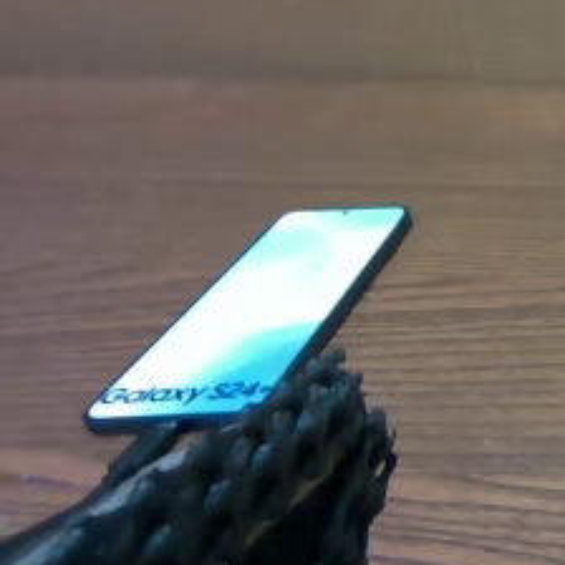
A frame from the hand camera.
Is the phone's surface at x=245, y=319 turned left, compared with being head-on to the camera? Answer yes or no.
yes
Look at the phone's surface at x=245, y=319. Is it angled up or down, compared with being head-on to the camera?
up
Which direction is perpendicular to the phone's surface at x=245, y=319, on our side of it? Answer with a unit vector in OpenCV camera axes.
[-0.31, -0.81, -0.50]
